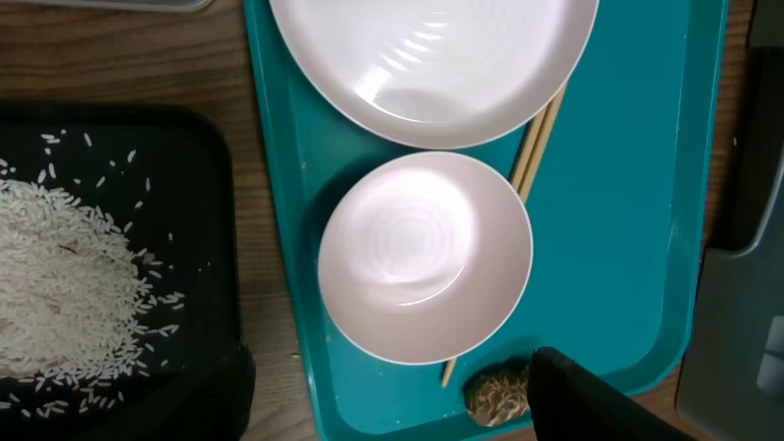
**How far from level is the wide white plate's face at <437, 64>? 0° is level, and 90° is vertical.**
2 degrees

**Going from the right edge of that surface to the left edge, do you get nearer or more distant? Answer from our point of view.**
nearer

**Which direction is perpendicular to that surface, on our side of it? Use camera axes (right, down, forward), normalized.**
[0.22, 0.19, -0.96]

